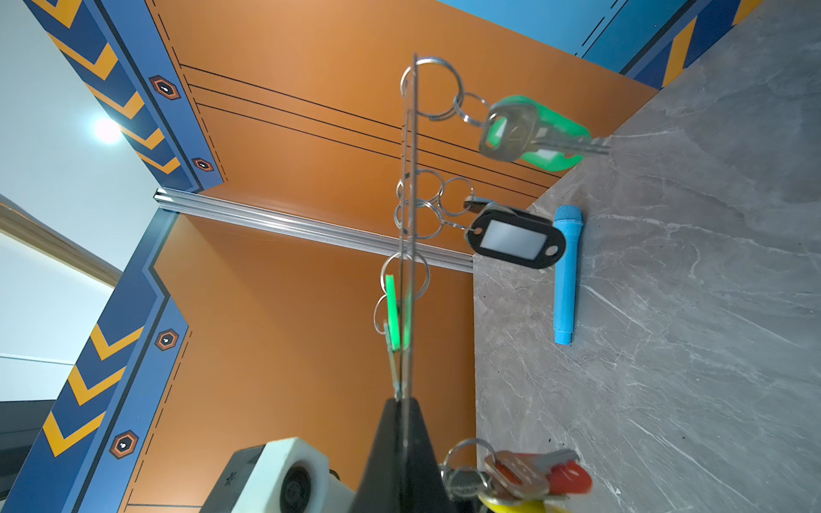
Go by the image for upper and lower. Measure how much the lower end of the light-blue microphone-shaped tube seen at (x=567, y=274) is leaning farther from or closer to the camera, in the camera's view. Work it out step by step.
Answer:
Ends: lower (x=560, y=344); upper (x=574, y=205)
Axis, upper to lower (right, down, forward): (-0.15, 0.99, -0.07)
Result: closer to the camera by 5°
